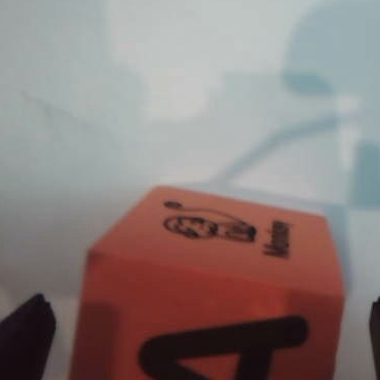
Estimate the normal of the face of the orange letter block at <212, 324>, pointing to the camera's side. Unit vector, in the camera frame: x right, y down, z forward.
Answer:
(-0.17, 0.17, -0.97)
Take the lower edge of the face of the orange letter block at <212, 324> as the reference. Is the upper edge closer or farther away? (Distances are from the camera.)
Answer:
Closer.
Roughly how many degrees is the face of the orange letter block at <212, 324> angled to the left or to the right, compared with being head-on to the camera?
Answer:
To the left by 7°.
